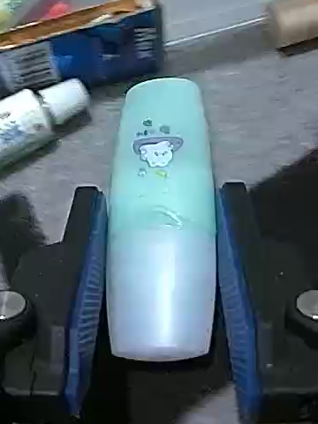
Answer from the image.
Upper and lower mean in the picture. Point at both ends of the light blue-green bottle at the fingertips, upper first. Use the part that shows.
(x=160, y=78) and (x=158, y=361)
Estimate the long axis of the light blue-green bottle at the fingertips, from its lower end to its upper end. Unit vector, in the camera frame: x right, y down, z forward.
x=0.01, y=-0.90, z=0.43
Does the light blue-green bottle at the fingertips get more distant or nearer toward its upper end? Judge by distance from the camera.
More distant
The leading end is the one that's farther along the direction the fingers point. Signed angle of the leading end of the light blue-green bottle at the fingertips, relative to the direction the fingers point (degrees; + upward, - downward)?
33
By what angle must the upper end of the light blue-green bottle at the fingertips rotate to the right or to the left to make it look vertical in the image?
0 degrees
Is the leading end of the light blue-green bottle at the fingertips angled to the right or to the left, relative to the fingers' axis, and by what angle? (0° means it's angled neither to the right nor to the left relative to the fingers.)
0 degrees
